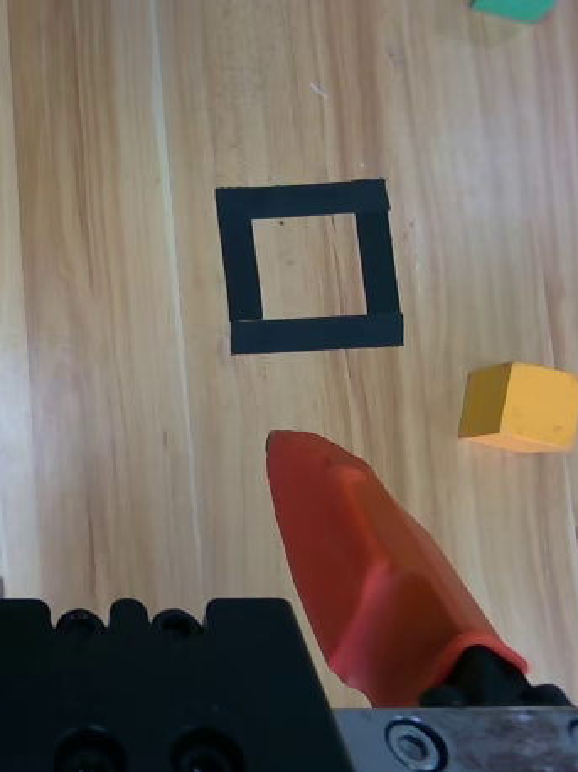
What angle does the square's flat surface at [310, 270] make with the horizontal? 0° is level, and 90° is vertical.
0 deg
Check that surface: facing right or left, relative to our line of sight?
right
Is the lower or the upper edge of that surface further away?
upper
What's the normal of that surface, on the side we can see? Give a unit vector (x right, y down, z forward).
x=0.32, y=-0.13, z=-0.94
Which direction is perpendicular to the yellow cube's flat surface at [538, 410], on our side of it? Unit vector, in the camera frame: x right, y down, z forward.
x=0.30, y=-0.13, z=-0.95
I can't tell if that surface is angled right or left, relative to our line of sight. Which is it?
right
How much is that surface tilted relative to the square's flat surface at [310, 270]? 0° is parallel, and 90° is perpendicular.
2 deg
